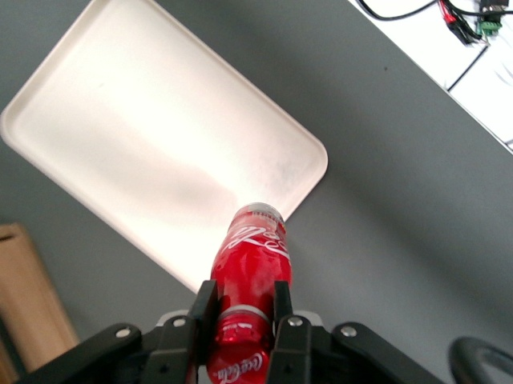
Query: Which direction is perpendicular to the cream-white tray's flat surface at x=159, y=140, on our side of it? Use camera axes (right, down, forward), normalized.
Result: x=0.03, y=0.07, z=-1.00
